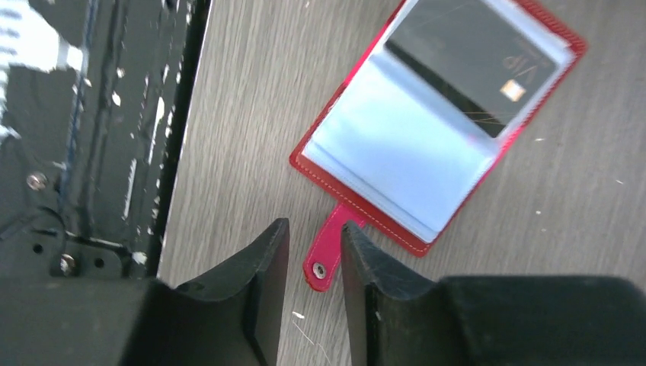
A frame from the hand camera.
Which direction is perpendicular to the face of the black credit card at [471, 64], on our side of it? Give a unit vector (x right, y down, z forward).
(0.02, 0.04, -1.00)
